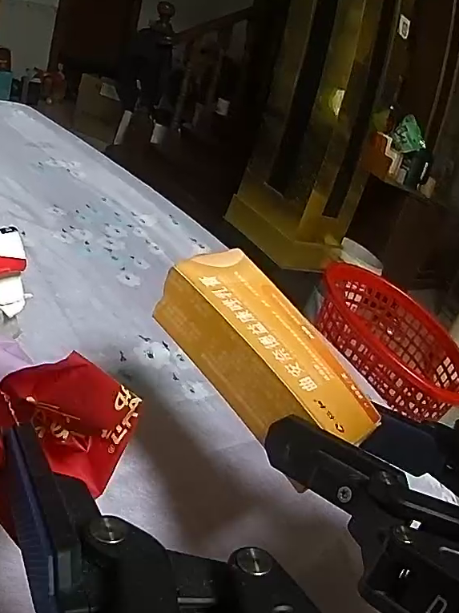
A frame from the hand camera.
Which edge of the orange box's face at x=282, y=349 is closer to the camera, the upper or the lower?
lower

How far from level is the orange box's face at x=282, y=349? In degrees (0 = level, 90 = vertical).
5°

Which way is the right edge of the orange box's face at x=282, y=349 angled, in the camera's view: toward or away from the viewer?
away

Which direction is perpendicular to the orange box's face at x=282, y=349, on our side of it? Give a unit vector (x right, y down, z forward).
[0.42, -0.76, -0.50]

